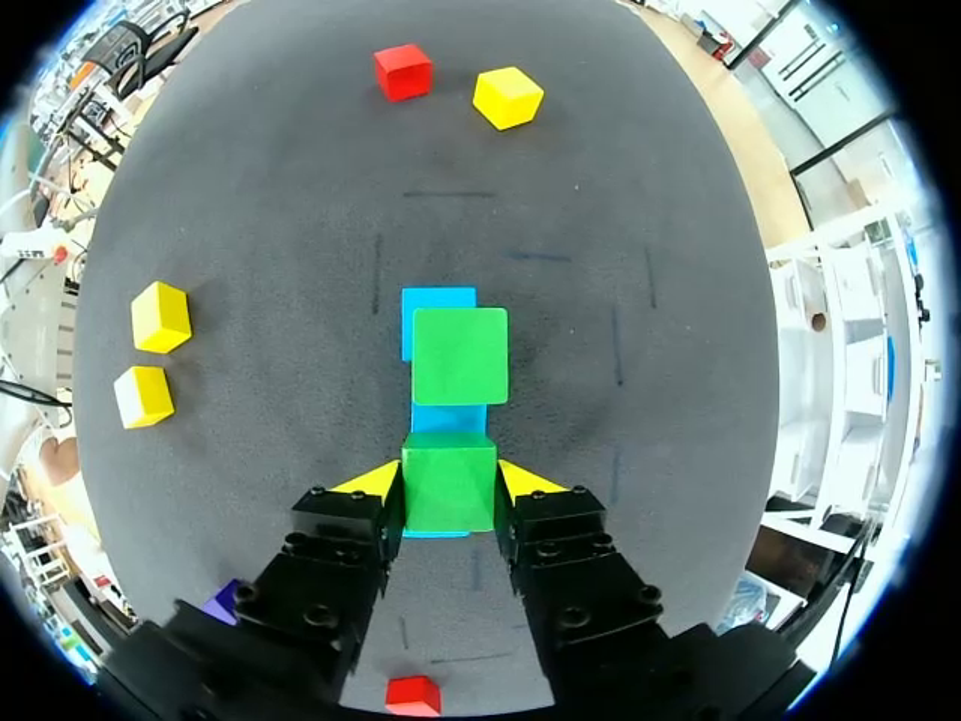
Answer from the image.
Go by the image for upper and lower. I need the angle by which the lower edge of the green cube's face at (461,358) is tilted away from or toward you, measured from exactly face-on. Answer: Toward me by 1°.
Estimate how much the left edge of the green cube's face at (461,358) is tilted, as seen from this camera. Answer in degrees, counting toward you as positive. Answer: 5
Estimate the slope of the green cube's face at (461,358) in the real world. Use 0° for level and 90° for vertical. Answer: 1°.
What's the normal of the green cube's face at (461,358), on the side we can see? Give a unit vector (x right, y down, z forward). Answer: (0.15, -0.01, -0.99)
